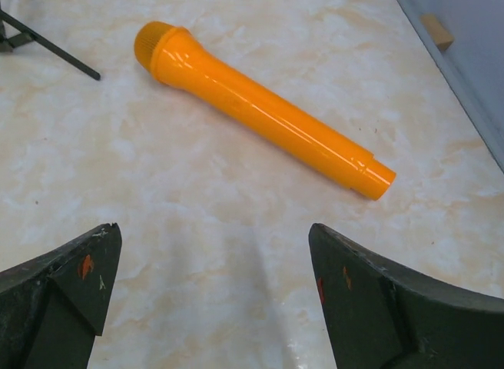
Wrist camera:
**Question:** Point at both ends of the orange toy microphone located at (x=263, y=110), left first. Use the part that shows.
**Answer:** (x=138, y=32) and (x=387, y=189)

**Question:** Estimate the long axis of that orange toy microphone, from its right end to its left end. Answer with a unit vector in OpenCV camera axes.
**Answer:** [-0.81, -0.57, 0.13]

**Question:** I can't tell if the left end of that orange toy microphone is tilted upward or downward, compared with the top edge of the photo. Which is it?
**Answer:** up

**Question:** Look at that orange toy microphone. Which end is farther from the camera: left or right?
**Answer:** left

